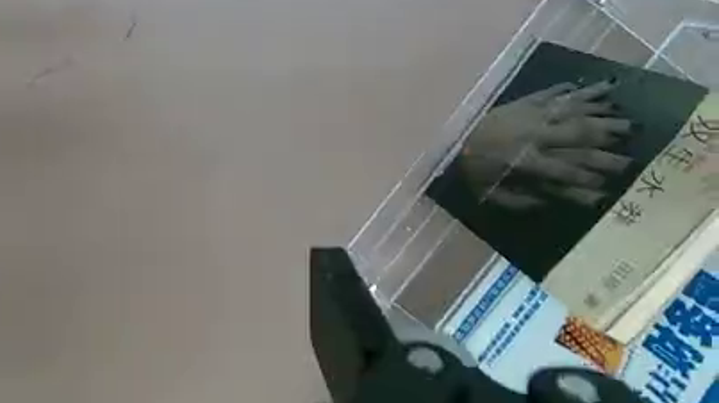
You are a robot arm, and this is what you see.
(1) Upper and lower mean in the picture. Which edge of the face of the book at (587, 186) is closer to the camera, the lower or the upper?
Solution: Lower
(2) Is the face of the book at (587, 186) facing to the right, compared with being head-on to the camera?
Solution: No
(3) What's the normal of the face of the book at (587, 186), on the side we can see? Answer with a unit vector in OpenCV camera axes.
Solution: (-0.67, -0.51, -0.54)
